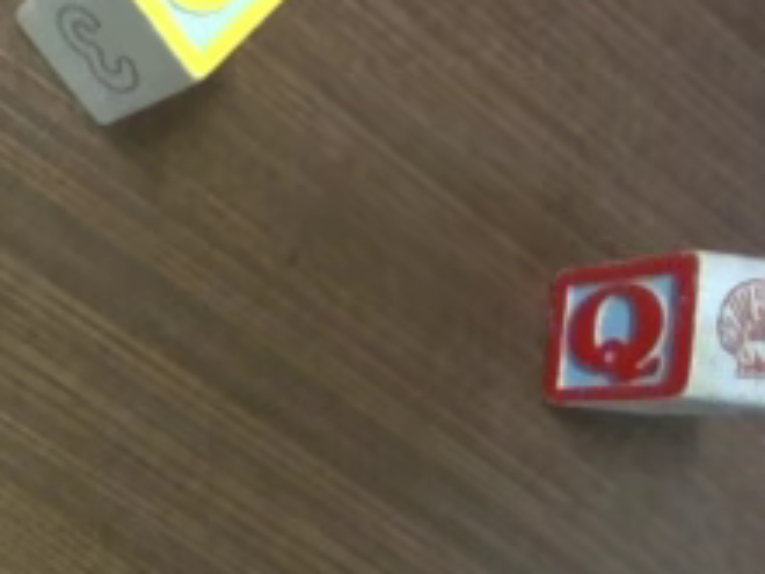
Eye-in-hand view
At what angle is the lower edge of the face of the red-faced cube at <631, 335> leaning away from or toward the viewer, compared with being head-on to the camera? Toward the viewer by 5°.
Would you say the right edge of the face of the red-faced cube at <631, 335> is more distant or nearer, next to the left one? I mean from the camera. Nearer.
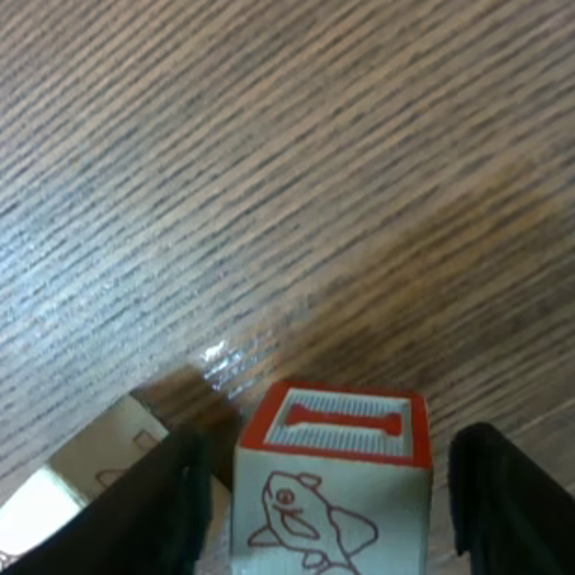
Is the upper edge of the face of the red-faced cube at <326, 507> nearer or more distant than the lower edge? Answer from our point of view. Nearer.
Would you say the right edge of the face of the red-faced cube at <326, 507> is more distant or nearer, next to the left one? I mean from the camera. Nearer.
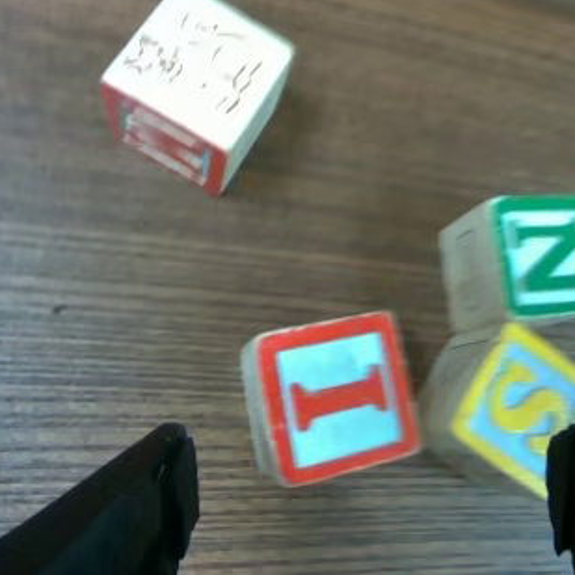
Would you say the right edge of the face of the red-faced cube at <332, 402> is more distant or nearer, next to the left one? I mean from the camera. More distant.
